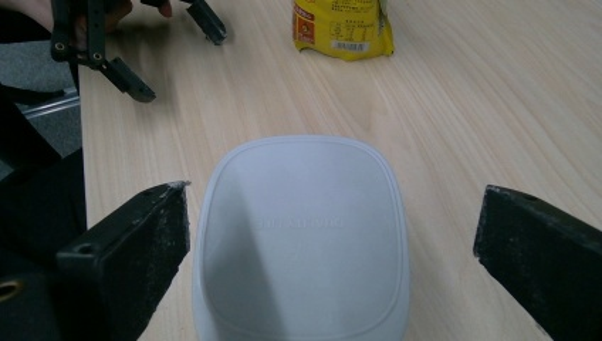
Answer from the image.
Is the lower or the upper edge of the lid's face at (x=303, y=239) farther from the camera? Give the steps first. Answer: Normal (right, down, forward): x=-0.05, y=-0.44, z=-0.90
Result: Upper
